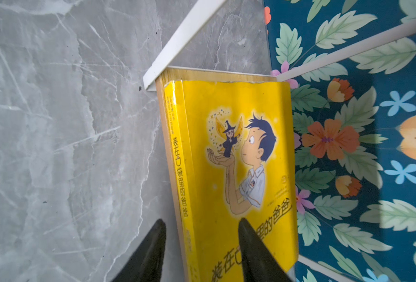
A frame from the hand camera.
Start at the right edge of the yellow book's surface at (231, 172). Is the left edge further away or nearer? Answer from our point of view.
Nearer
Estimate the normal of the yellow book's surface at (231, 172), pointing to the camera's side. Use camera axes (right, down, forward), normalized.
x=0.57, y=0.02, z=-0.82
